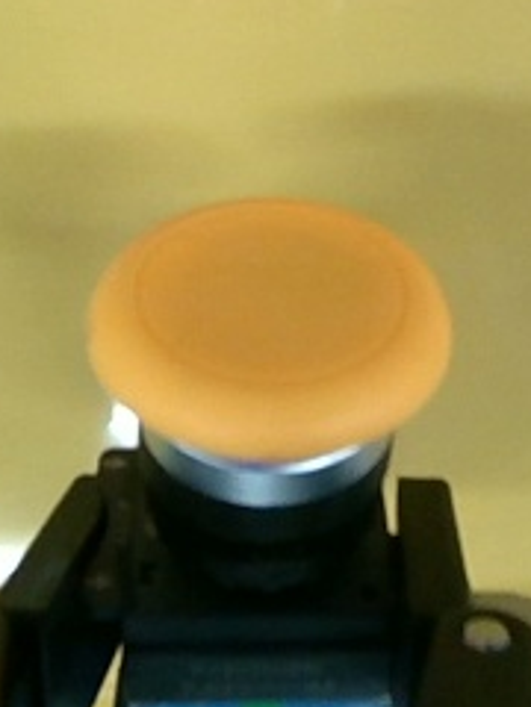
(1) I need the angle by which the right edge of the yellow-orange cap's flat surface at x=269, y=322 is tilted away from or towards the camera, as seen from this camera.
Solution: towards the camera by 6 degrees
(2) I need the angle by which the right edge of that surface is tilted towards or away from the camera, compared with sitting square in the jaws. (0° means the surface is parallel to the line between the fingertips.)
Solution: towards the camera by 2 degrees
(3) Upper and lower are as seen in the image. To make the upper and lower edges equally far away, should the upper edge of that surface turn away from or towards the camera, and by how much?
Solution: turn it towards the camera by 40 degrees
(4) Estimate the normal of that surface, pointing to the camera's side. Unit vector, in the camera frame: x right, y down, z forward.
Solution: x=-0.08, y=-0.62, z=-0.78
